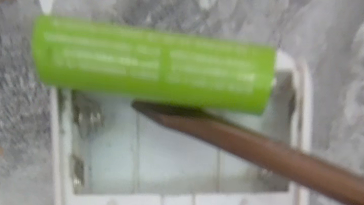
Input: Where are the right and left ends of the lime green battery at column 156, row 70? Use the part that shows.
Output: column 271, row 92 and column 31, row 46
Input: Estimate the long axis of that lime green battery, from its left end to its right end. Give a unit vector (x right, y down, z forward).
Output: [0.99, 0.15, -0.03]
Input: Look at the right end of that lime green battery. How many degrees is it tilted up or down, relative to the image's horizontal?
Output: down by 11°
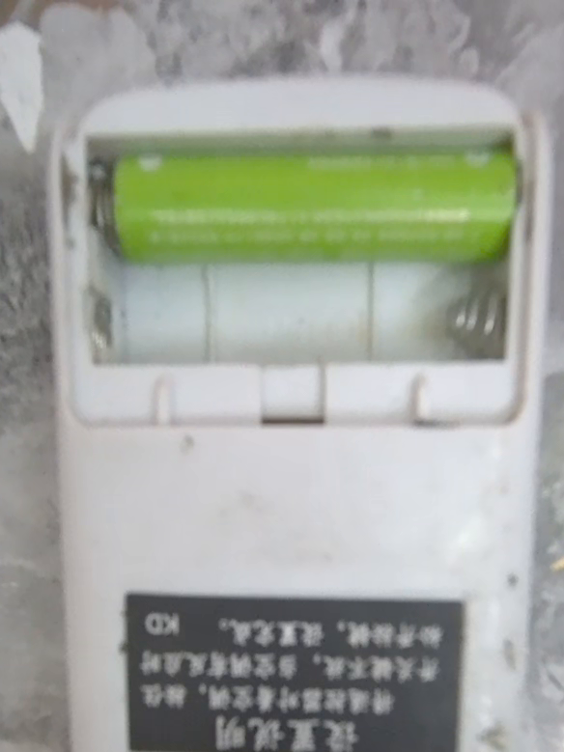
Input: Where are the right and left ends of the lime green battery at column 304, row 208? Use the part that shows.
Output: column 516, row 206 and column 96, row 210
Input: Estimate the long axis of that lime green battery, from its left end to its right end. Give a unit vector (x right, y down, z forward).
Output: [1.00, 0.01, -0.10]
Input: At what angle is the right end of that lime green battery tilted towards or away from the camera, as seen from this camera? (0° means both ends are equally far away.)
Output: towards by 4°
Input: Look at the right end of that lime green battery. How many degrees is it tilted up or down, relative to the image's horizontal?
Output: up by 1°
